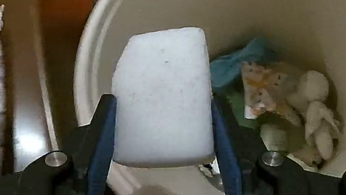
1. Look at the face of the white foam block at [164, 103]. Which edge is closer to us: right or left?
right
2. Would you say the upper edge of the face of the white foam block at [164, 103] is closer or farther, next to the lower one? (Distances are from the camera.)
farther
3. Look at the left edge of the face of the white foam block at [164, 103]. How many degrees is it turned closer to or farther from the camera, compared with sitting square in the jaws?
16 deg farther
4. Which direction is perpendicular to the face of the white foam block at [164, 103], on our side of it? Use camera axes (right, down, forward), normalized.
x=-0.22, y=-0.31, z=-0.92
